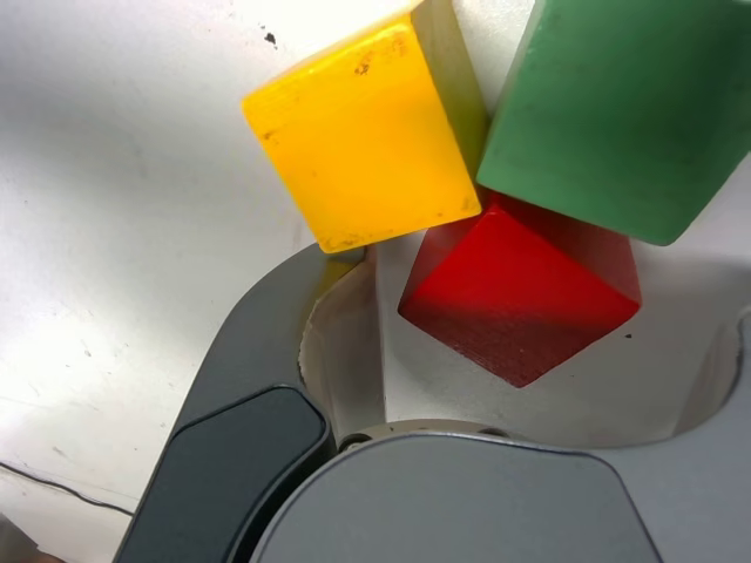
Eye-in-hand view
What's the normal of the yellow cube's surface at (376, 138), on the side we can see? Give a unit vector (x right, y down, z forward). x=-0.26, y=0.60, z=-0.76
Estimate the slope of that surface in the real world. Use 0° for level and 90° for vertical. 1°
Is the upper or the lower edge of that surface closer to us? the upper edge
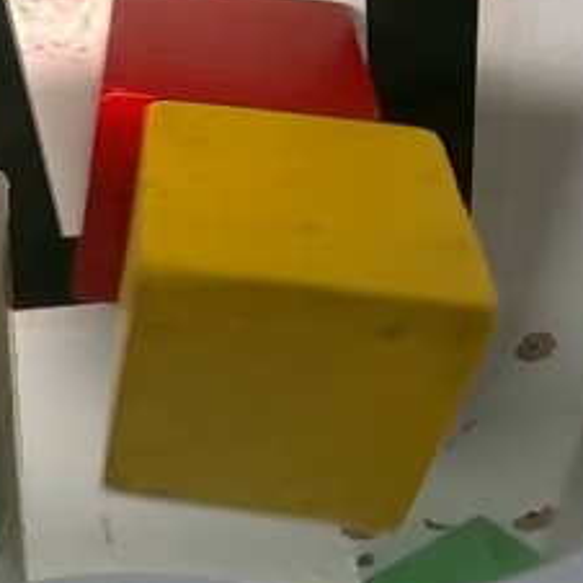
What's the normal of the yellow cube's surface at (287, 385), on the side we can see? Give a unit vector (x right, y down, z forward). x=0.05, y=0.57, z=-0.82
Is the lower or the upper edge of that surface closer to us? the upper edge
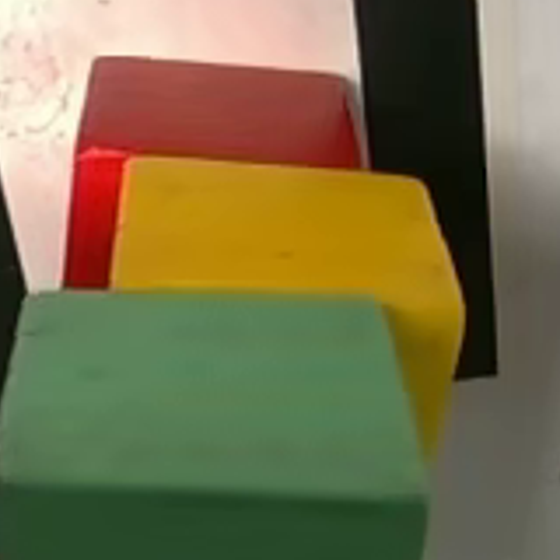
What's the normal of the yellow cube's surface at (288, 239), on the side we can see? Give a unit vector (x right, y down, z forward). x=0.11, y=-0.88, z=-0.47
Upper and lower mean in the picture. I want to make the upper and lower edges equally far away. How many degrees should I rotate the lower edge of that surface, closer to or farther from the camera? turn it farther from the camera by 63°
